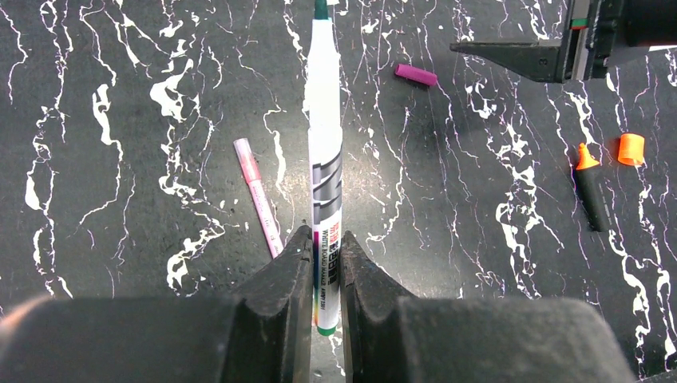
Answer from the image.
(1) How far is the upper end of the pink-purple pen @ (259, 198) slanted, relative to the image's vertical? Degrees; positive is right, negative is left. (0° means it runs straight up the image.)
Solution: -18
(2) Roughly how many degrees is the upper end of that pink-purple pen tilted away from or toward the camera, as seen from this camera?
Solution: away by 5°
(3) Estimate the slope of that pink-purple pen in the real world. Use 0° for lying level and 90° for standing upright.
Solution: 1°
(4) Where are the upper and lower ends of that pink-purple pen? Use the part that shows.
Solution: (240, 138) and (278, 256)
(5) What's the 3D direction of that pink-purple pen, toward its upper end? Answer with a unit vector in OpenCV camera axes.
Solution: x=-0.32, y=-0.95, z=0.03
